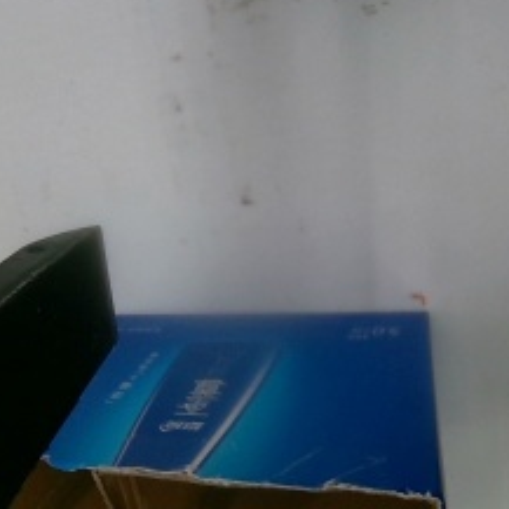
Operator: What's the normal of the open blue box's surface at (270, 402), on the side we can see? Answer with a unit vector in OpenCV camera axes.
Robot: [-0.12, -0.94, -0.31]
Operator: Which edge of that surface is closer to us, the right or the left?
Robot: Right
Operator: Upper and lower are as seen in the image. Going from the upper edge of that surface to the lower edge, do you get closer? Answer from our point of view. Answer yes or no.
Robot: Yes
